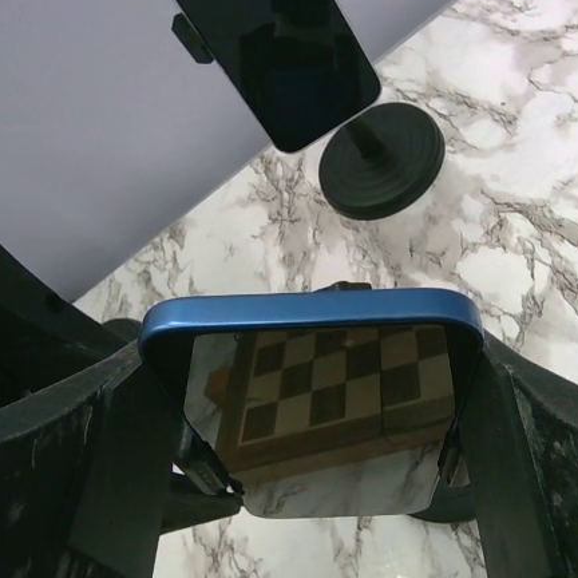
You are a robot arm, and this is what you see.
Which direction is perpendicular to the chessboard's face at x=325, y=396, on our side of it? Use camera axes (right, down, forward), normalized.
[-0.05, 0.78, -0.62]
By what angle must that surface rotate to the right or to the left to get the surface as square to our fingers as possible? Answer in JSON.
{"turn": "none", "degrees": 0}
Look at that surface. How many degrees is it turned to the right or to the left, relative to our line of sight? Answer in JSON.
{"direction": "none", "degrees": 0}
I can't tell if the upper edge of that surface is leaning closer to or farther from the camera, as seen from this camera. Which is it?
Closer
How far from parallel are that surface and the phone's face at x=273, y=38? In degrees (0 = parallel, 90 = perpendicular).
22°
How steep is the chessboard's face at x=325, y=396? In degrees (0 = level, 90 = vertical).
80°
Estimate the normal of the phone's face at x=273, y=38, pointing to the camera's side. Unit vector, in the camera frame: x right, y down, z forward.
[0.01, 0.50, -0.86]
